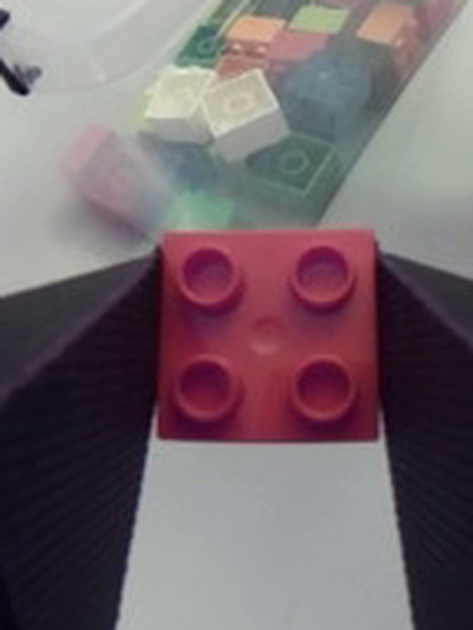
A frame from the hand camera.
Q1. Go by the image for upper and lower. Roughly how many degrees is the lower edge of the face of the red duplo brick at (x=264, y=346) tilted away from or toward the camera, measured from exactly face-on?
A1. 3 deg toward

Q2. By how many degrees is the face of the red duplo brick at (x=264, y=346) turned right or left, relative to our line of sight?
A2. 4 deg left

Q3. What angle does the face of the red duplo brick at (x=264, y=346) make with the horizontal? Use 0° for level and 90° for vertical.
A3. 27 deg

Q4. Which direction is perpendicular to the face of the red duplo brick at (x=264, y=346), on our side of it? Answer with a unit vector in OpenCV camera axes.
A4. [-0.11, -0.09, -0.99]

